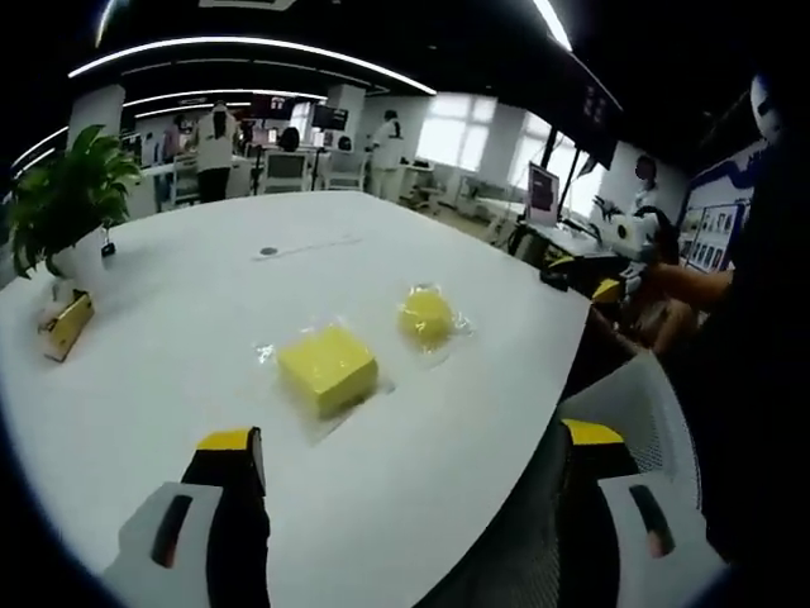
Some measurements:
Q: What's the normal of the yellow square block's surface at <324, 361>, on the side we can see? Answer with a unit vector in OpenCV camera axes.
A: [0.17, -0.83, -0.52]
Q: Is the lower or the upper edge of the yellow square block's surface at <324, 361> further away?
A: upper
